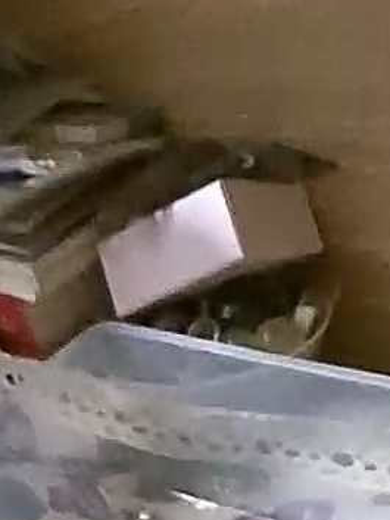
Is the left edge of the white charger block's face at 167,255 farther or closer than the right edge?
farther

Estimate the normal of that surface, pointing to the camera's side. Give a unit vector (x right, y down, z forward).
(-0.56, 0.09, -0.82)

